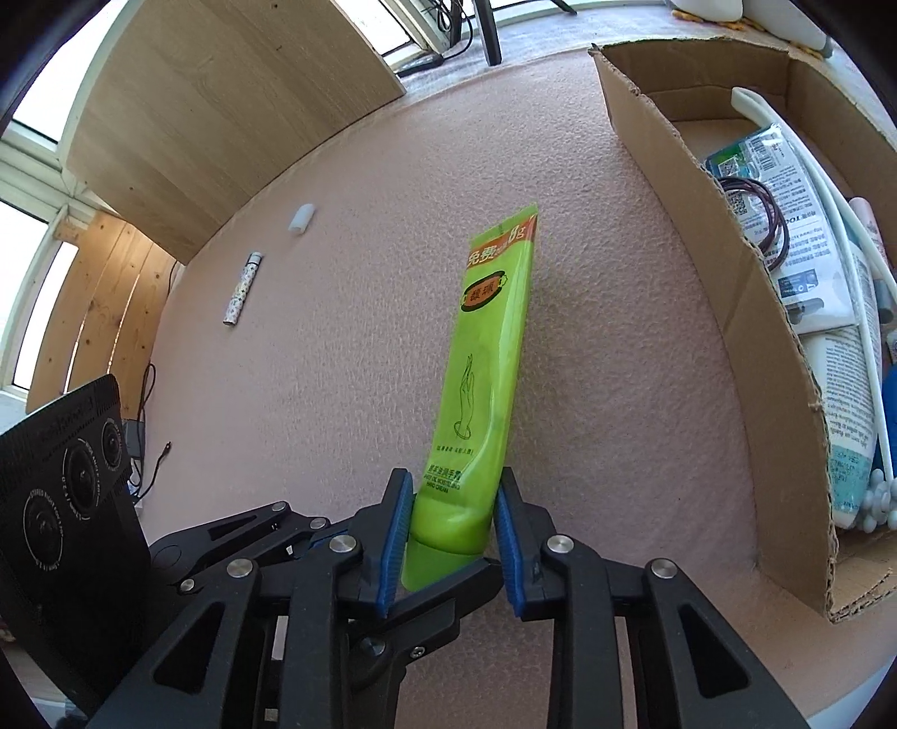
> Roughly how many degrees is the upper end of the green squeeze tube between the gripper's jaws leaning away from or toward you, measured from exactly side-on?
18° away from me
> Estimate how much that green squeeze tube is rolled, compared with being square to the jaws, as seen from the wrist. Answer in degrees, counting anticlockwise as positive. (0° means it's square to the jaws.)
-13
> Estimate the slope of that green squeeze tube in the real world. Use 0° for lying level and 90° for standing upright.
4°
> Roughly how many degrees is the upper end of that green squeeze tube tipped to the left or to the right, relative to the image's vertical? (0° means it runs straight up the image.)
11° to the right
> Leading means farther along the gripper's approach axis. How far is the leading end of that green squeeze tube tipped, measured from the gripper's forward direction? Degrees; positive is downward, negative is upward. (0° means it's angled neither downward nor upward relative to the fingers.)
-62
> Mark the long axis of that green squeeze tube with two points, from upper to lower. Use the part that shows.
(x=509, y=200) and (x=435, y=595)
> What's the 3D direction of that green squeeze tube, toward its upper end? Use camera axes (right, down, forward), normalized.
x=0.20, y=-0.93, z=0.30
